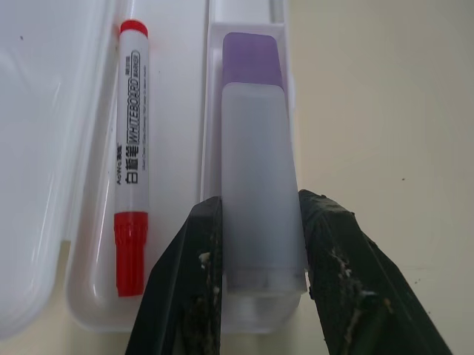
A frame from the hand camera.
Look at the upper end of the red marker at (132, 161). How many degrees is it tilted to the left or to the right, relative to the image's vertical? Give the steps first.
Ends: upper (136, 20); lower (129, 296)
Result: Right by 1 degree

